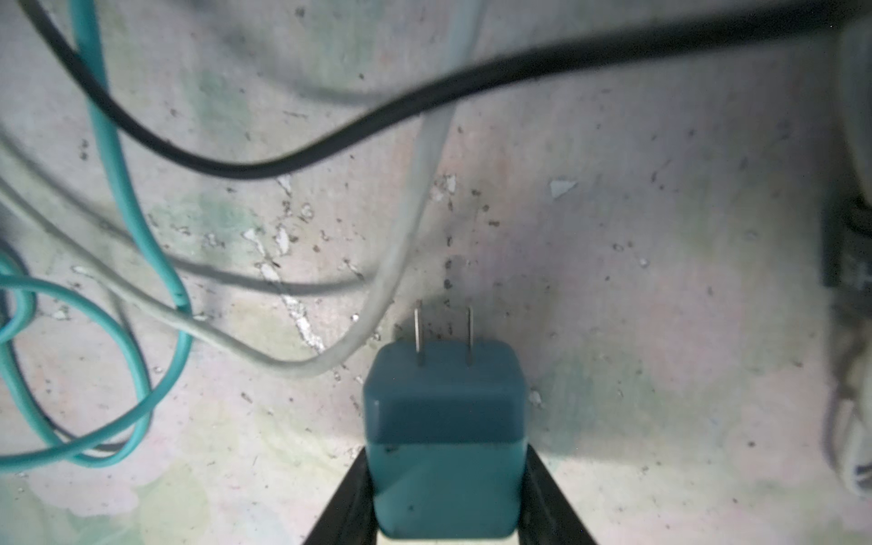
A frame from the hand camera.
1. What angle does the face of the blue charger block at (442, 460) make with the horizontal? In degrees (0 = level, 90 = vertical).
6 degrees
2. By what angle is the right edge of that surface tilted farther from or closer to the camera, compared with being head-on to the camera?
1 degree closer
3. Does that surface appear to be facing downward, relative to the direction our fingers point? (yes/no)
No
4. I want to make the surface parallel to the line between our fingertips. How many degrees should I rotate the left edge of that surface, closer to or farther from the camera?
Turn it 1 degree closer to the camera
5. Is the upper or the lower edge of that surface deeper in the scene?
Lower
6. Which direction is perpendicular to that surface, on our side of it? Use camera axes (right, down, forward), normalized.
x=-0.03, y=0.18, z=-0.98
